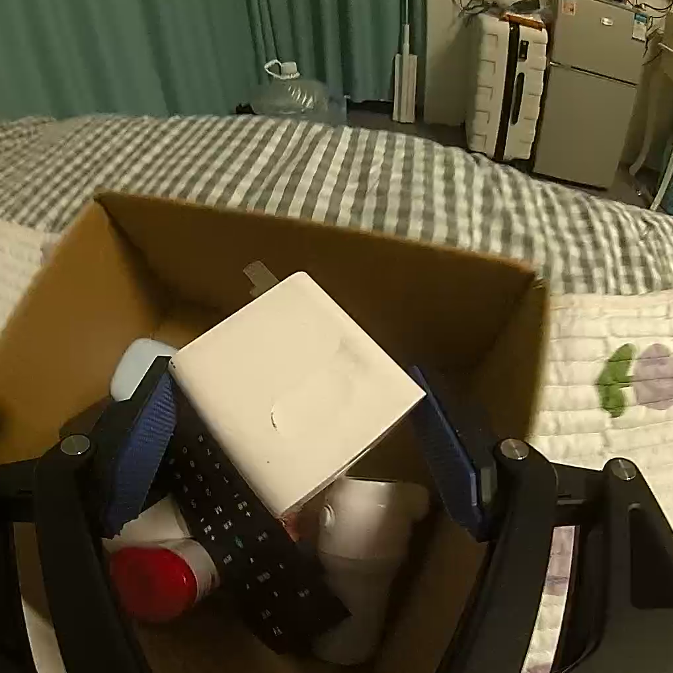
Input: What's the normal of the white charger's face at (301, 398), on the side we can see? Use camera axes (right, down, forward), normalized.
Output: x=0.06, y=-0.44, z=-0.90
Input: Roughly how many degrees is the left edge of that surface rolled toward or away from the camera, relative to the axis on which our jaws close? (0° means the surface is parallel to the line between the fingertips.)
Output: 2° away
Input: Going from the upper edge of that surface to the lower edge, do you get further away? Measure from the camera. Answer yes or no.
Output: No
